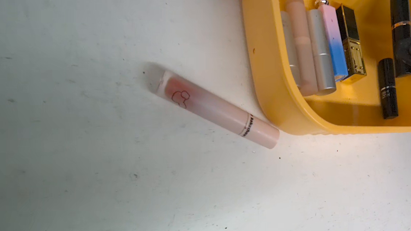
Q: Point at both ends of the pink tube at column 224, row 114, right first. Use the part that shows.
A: column 277, row 141 and column 159, row 81
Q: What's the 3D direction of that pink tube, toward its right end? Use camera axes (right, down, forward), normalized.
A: (0.90, 0.40, 0.17)
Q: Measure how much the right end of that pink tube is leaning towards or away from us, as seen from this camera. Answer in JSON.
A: {"direction": "away", "degrees": 13}
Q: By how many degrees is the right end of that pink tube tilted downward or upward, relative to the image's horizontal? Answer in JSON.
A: {"direction": "down", "degrees": 27}
